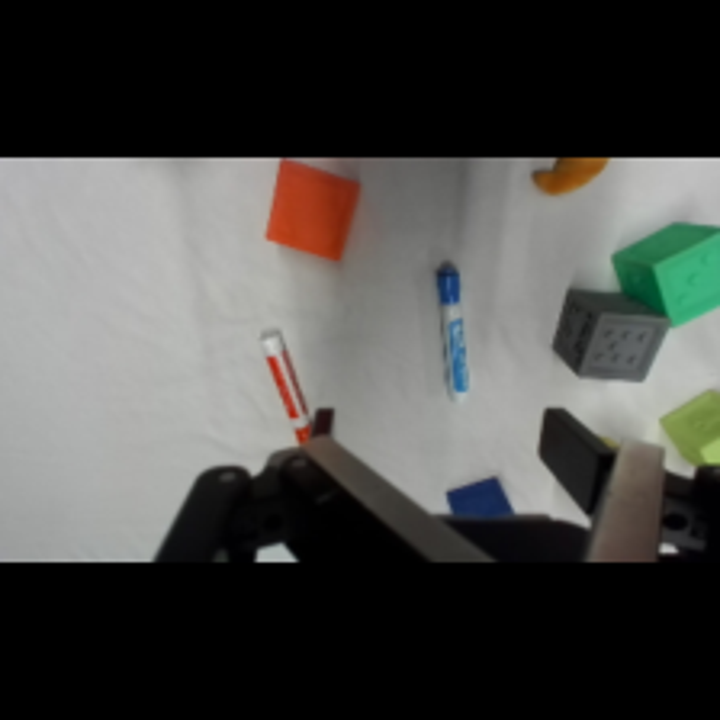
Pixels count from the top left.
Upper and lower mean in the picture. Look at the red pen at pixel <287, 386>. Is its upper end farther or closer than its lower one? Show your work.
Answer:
Ends: upper <267, 332>; lower <308, 440>
Axis, lower to upper (right, down, forward): [-0.28, -0.91, -0.30]
Result: Closer.
